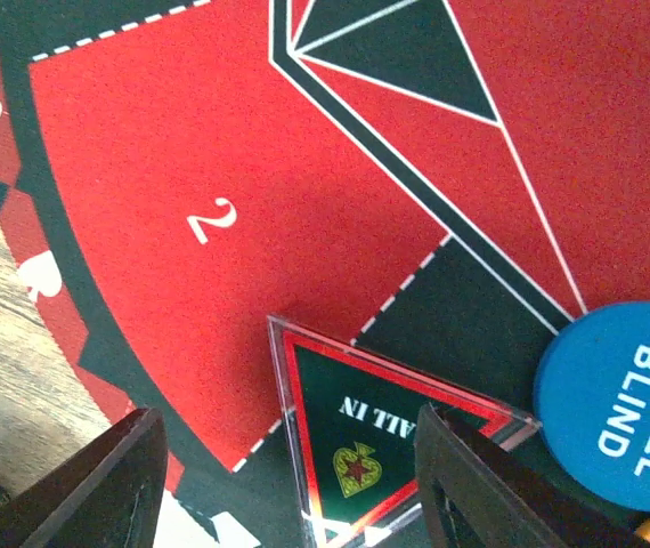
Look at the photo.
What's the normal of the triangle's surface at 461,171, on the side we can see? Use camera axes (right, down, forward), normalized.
x=-0.08, y=-0.01, z=-1.00
